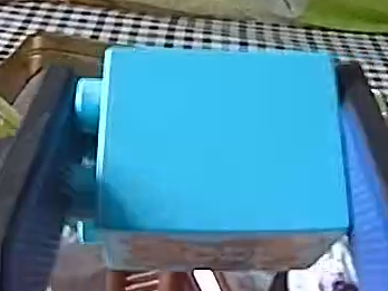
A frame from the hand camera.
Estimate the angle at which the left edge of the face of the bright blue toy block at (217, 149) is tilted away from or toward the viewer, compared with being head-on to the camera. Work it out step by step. Normal (right, down, forward): (0.05, -0.37, -0.93)
Result: 5° toward
